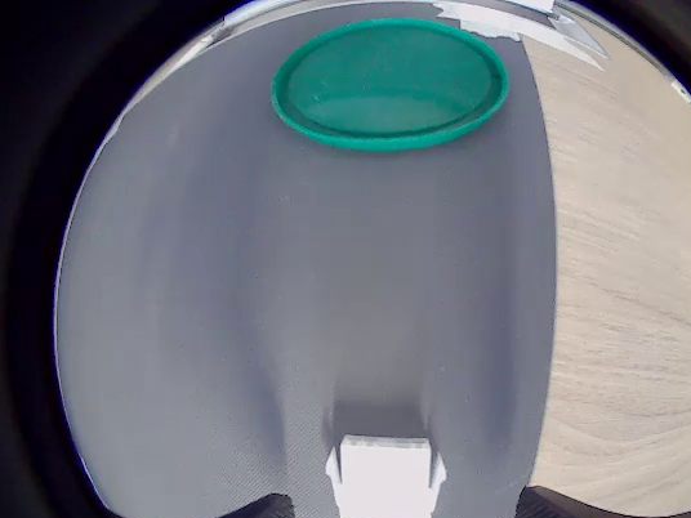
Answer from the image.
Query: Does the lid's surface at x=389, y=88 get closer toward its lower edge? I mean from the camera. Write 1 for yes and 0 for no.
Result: 1
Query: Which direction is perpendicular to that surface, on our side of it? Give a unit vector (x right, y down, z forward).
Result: (-0.14, -0.19, -0.97)
